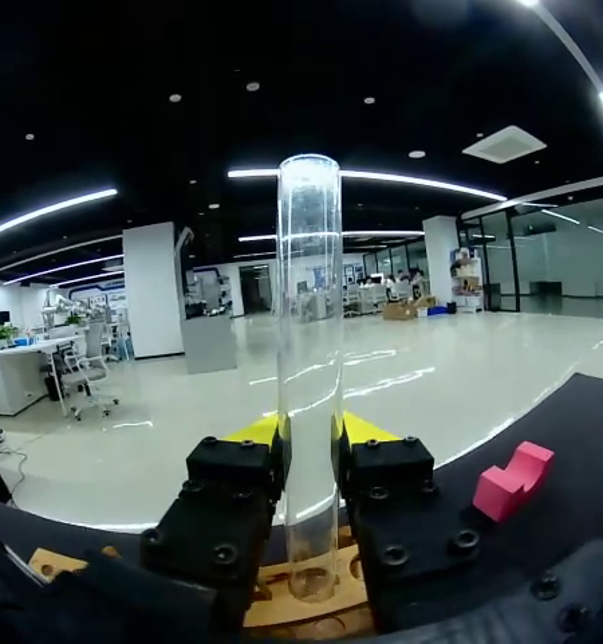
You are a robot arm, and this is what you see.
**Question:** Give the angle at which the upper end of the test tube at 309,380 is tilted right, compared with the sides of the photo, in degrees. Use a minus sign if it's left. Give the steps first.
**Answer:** Ends: upper 308,154; lower 315,600
Result: -1

